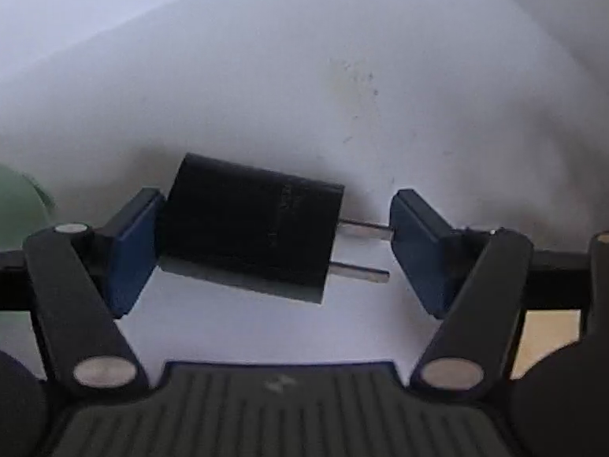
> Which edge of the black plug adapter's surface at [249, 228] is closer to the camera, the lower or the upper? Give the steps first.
Normal (right, down, forward): (0.16, -0.30, -0.94)
Result: lower
